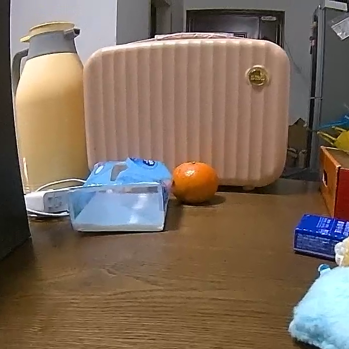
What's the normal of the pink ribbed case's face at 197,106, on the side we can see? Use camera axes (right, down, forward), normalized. (-0.18, 0.20, -0.96)
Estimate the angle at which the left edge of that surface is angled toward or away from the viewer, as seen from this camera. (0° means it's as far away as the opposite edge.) 7° away
